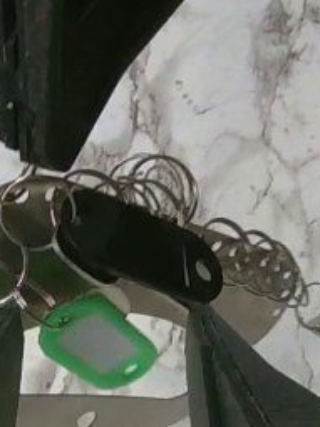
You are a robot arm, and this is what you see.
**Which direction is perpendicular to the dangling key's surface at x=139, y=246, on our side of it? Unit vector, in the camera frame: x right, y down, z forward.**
x=0.60, y=-0.47, z=-0.65

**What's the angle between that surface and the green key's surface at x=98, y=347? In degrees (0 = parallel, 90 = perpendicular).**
73°.

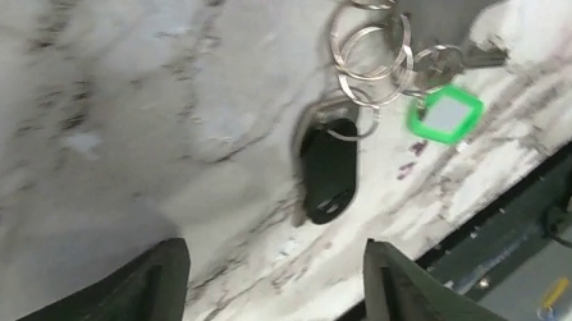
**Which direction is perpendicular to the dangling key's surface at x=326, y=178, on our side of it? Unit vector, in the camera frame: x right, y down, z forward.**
x=0.55, y=0.57, z=-0.62

